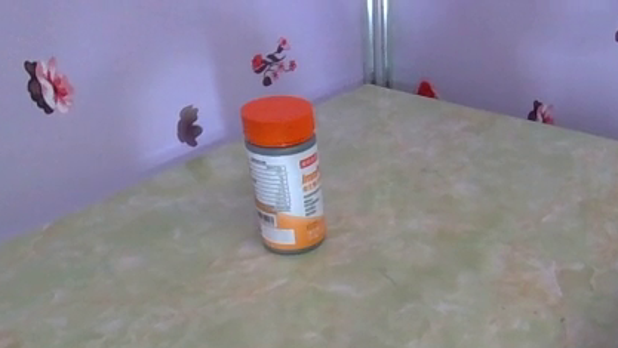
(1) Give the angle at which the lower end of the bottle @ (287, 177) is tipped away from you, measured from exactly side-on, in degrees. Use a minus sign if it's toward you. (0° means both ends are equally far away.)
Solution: 23
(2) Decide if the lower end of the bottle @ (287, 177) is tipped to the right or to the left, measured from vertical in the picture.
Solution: right
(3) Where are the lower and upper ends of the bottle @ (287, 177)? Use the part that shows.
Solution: (298, 252) and (275, 97)
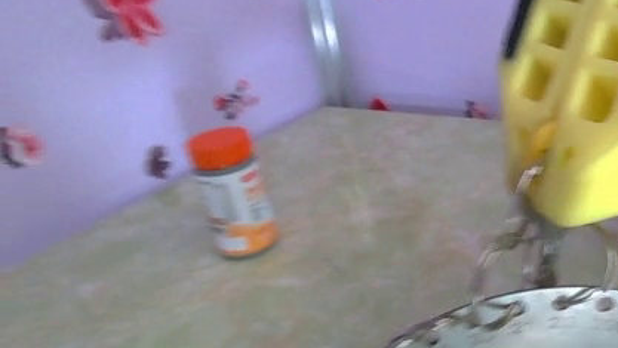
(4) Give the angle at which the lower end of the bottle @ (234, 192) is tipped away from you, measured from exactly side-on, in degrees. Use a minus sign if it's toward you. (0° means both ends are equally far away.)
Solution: 21
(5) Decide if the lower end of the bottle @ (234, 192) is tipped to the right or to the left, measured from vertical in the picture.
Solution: right
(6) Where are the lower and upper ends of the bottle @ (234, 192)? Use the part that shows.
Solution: (254, 255) and (214, 128)
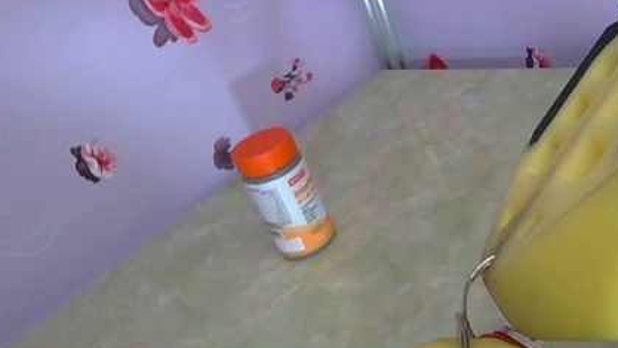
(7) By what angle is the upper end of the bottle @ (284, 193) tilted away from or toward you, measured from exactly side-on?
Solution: 25 degrees toward
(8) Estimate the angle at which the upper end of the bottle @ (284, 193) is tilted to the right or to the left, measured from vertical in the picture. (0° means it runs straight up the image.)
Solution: 28 degrees left
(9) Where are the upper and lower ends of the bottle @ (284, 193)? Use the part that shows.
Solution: (253, 133) and (315, 252)
